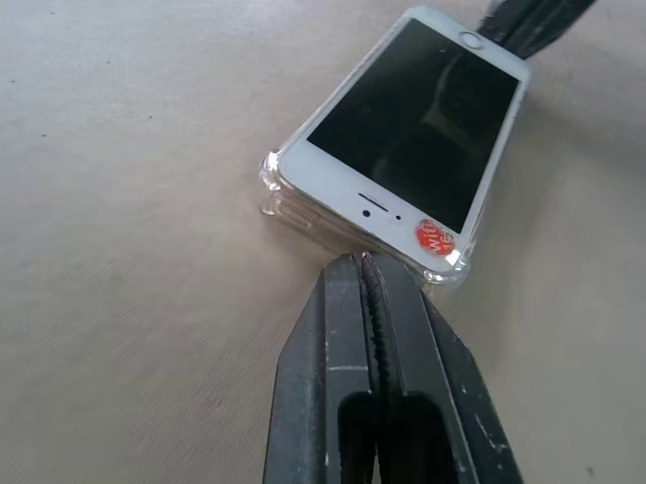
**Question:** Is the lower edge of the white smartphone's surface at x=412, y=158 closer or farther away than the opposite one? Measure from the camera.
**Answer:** closer

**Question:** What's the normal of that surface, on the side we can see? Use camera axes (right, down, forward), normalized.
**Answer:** [0.27, -0.43, -0.86]

